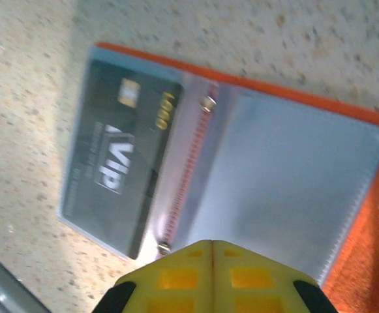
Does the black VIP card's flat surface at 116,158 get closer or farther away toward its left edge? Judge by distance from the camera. farther away
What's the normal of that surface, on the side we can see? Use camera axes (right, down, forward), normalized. (-0.44, 0.07, -0.89)
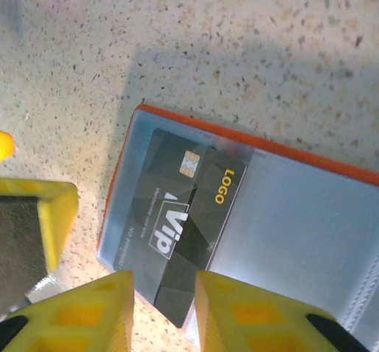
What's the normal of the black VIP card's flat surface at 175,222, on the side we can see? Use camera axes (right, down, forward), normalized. (-0.55, -0.03, -0.83)
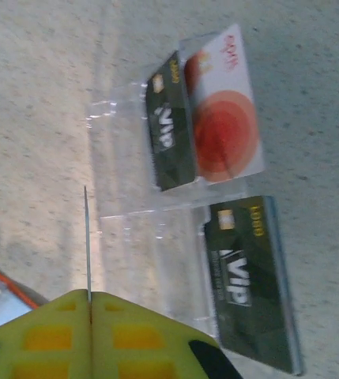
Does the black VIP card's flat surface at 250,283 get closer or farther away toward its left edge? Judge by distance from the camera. farther away
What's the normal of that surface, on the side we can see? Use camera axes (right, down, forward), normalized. (-0.87, 0.05, -0.49)
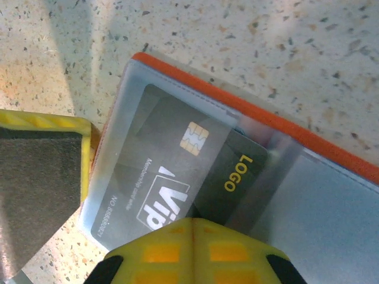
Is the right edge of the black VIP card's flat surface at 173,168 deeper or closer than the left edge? closer
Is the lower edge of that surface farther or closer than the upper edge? farther
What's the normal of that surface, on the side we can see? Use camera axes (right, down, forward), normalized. (-0.45, 0.13, -0.88)
